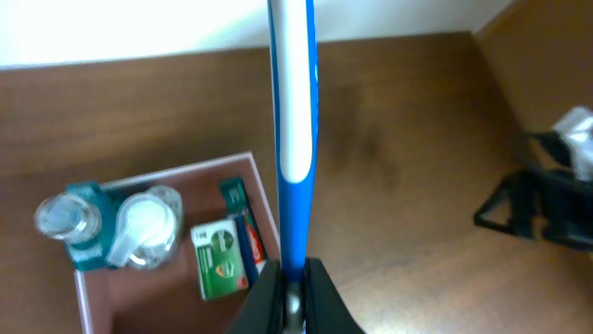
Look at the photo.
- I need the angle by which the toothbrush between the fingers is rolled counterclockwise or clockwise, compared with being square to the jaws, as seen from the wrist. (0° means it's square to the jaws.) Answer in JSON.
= {"direction": "none", "degrees": 0}
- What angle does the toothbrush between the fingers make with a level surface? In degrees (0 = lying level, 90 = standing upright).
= 42 deg
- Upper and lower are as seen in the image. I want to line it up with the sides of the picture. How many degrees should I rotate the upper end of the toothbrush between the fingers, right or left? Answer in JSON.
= {"turn": "left", "degrees": 1}
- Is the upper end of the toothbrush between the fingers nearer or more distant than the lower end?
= nearer
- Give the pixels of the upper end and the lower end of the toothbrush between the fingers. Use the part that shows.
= column 297, row 0 and column 293, row 282
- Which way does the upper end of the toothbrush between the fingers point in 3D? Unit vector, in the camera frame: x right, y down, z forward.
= x=0.01, y=-0.91, z=-0.42
